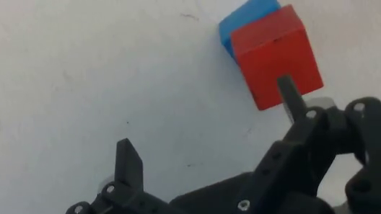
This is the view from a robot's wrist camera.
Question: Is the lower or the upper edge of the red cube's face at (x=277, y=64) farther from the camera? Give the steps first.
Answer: Normal (right, down, forward): x=-0.01, y=0.47, z=-0.88
Result: lower

